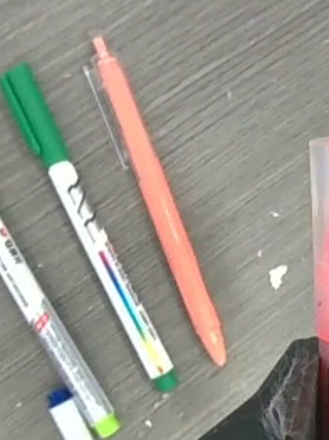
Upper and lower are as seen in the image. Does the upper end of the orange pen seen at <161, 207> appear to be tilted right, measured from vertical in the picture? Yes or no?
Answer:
No
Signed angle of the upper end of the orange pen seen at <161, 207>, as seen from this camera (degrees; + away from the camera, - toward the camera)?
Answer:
5
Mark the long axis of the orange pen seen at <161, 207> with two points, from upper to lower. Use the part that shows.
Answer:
<97, 35> and <221, 365>
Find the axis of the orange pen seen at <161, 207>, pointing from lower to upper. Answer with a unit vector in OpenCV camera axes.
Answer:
x=-0.34, y=-0.94, z=0.07
